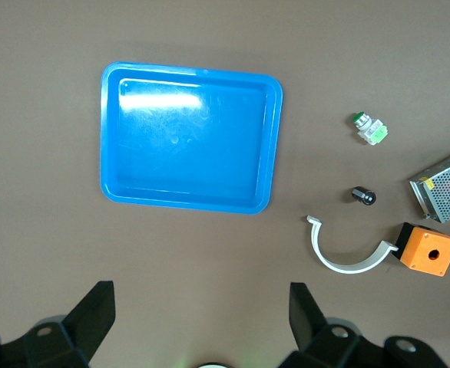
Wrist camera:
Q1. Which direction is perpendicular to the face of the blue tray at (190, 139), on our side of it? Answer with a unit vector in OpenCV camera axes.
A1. x=0.00, y=0.21, z=-0.98

